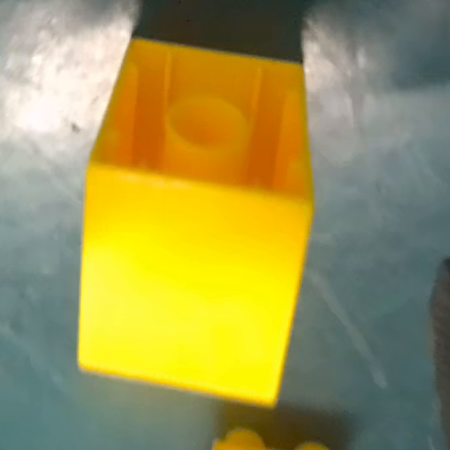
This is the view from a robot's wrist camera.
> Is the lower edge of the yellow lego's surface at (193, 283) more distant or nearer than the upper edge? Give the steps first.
Normal (right, down, forward): [-0.07, 0.68, -0.73]
Result: more distant
